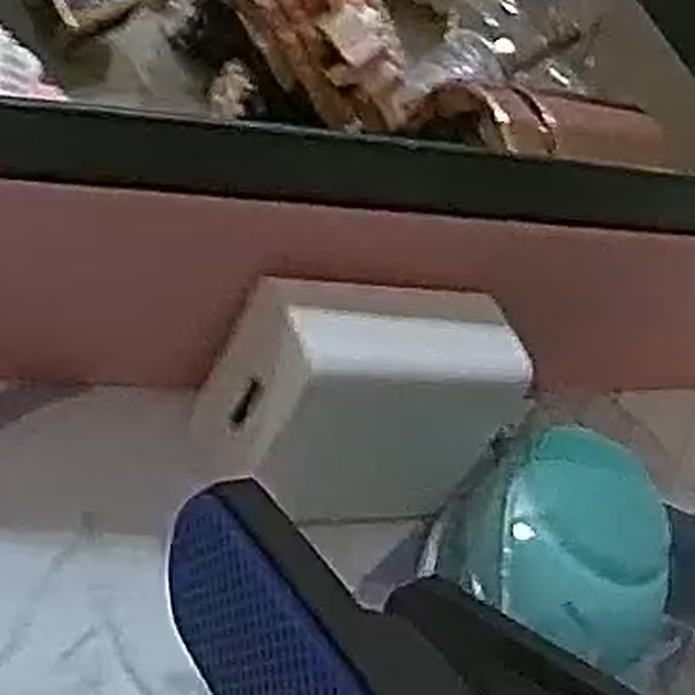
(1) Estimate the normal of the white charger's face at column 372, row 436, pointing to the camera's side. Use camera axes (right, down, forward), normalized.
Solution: x=0.37, y=0.68, z=-0.64
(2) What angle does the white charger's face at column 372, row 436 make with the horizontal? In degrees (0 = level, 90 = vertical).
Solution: 80°
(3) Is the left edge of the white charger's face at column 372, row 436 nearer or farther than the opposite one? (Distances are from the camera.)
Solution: Nearer
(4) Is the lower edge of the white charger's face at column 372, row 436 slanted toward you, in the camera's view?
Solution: No
